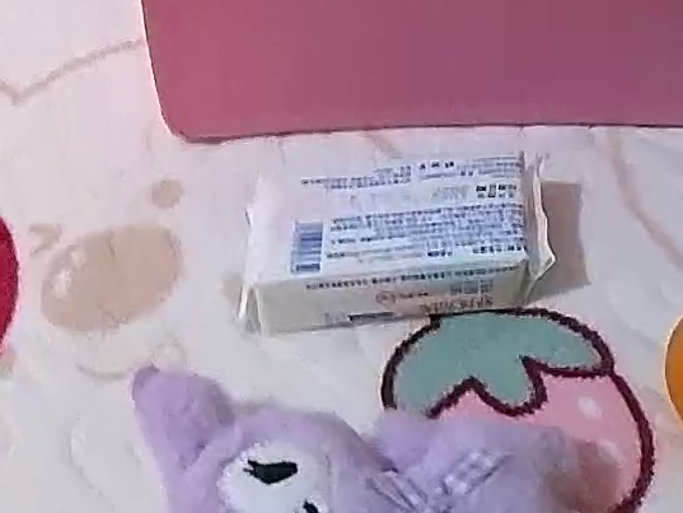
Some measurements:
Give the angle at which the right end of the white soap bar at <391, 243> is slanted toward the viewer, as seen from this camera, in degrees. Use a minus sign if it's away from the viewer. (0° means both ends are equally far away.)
3

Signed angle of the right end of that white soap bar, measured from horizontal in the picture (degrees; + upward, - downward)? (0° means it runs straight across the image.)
9

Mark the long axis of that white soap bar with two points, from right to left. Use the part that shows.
<550, 223> and <235, 270>

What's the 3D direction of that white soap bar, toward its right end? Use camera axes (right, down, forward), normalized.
(0.99, -0.11, -0.10)

